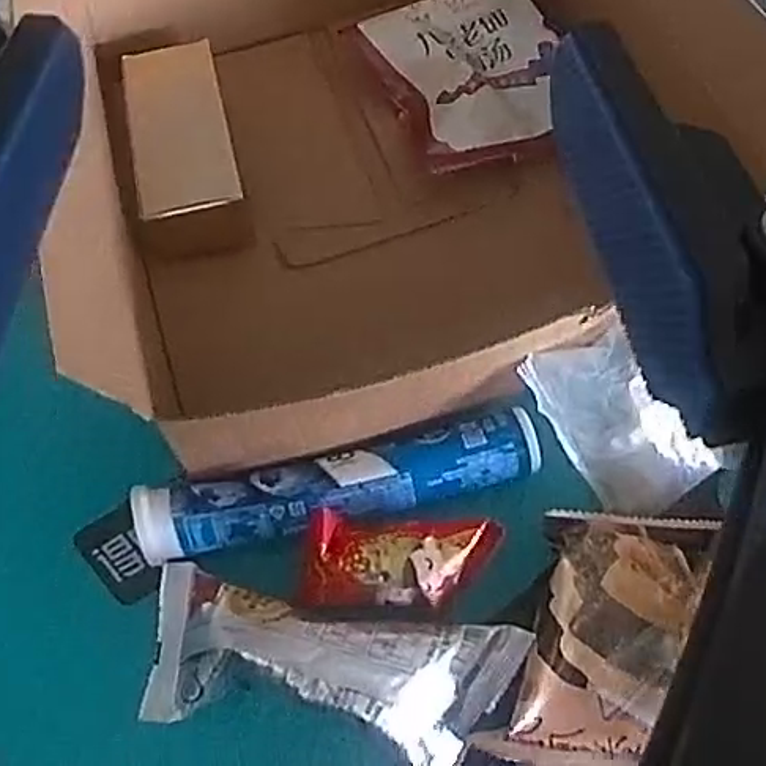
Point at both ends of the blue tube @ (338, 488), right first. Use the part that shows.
(538, 431) and (133, 526)
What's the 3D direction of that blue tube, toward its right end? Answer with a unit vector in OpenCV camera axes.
[0.96, -0.26, 0.08]
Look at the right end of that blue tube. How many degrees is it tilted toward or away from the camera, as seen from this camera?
1 deg away from the camera
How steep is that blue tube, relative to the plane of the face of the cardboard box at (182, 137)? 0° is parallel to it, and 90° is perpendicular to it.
1 deg
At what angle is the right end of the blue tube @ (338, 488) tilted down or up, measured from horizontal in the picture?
13 deg up
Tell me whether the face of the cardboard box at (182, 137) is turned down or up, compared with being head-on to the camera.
up
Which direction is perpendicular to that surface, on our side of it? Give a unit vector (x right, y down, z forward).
[-0.05, -0.40, -0.92]
